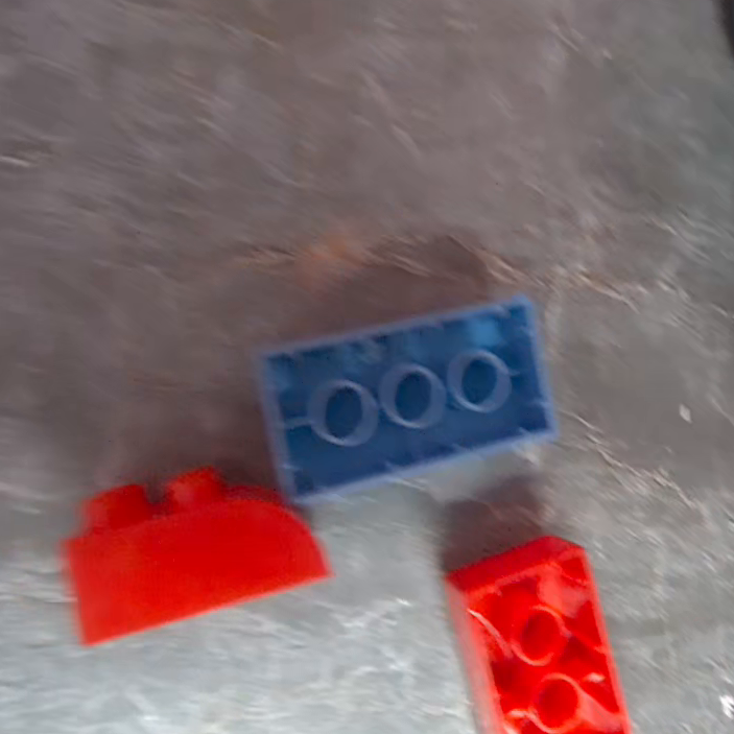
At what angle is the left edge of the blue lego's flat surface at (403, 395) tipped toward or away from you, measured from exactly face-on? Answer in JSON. {"direction": "toward", "degrees": 13}
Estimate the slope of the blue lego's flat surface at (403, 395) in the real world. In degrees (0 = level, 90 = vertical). 2°.
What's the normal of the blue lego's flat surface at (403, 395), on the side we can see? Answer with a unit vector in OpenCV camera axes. (0.17, -0.02, -0.98)
